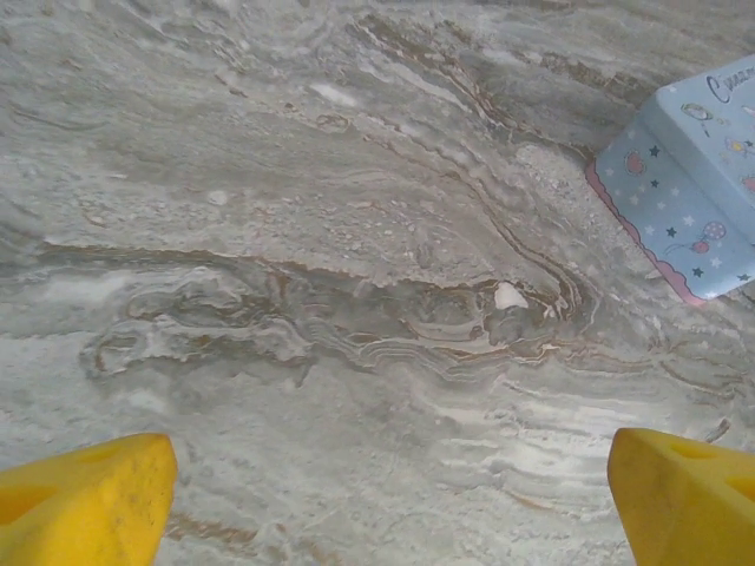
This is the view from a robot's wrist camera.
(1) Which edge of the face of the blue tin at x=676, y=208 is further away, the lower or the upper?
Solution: Lower.
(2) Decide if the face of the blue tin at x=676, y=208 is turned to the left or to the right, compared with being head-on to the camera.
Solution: Left.
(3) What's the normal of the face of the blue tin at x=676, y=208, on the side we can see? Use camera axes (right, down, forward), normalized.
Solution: x=-0.84, y=0.40, z=-0.36
